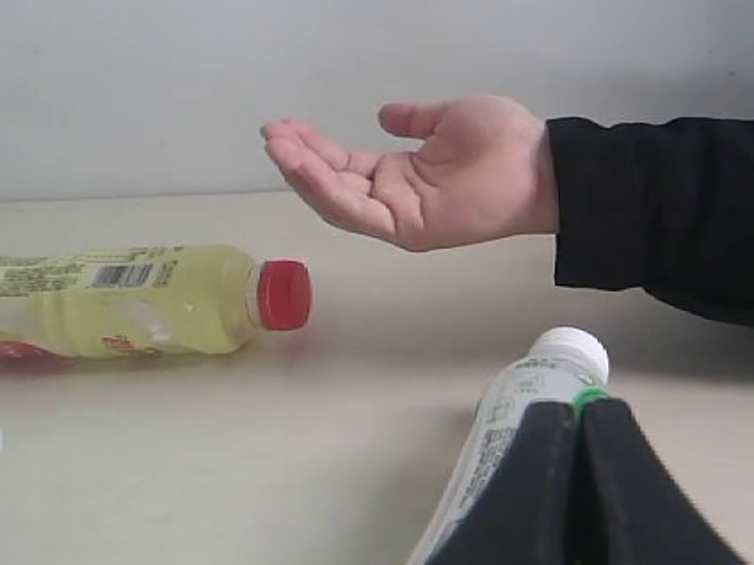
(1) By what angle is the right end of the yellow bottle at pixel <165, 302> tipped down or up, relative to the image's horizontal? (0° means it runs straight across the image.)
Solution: up by 3°
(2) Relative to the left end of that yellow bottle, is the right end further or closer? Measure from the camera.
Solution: closer
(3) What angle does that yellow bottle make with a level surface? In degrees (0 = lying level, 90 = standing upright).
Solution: 2°
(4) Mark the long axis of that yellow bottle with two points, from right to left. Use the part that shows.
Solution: <310, 295> and <0, 311>
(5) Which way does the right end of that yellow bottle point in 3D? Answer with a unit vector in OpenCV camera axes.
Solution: x=0.99, y=-0.04, z=-0.16
